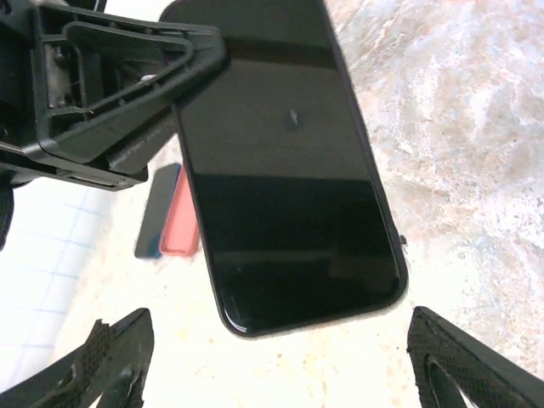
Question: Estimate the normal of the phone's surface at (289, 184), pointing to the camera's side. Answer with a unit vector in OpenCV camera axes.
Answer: (-0.21, -0.09, -0.97)

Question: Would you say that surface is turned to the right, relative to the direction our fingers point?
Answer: Nope.

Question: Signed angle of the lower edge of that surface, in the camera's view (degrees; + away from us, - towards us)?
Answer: -8

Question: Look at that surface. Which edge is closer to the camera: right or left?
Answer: Right.

